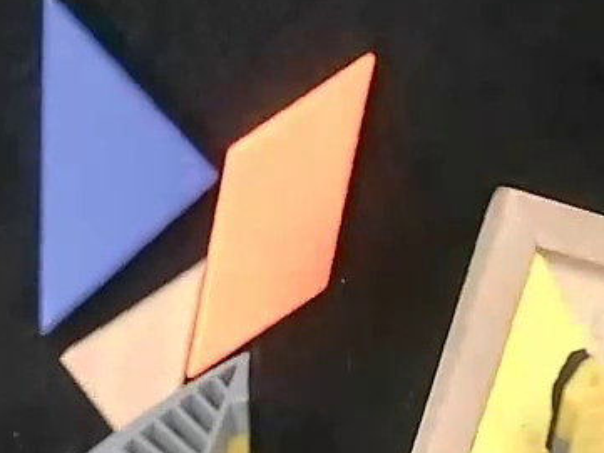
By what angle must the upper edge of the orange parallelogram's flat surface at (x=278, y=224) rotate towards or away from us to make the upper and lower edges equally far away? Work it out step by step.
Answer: Normal (right, down, forward): x=0.20, y=0.14, z=-0.97
Result: turn it away from us by 8 degrees
